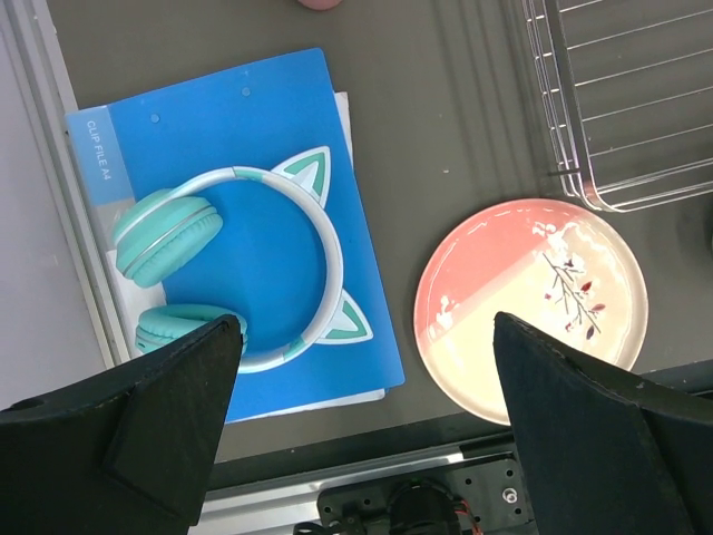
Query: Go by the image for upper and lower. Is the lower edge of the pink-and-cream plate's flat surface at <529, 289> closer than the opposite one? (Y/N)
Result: N
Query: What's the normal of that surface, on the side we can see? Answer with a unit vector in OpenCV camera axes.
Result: (-0.05, 0.11, -0.99)
